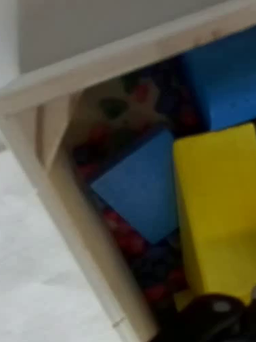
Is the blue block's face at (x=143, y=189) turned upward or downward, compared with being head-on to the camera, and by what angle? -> Down by 32 deg
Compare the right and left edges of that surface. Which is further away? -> Right
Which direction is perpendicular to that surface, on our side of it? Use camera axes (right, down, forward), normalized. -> (0.27, 0.49, -0.83)
